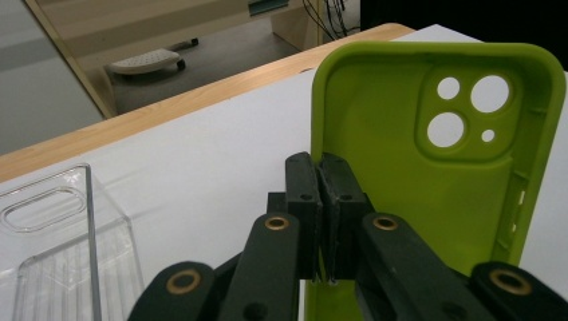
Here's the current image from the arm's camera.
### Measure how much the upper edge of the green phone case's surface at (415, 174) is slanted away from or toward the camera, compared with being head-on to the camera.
20 degrees toward the camera

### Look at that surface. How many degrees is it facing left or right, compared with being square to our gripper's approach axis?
4 degrees left

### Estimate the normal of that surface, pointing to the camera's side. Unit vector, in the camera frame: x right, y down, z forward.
[-0.08, 0.28, -0.96]

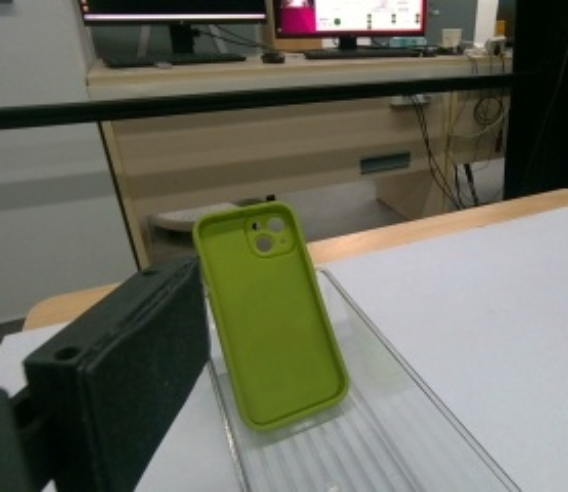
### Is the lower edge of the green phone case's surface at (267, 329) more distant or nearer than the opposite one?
Nearer

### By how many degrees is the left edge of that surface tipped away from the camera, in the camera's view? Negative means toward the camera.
-6

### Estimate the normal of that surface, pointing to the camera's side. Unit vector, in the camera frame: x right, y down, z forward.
[0.15, -0.32, -0.94]

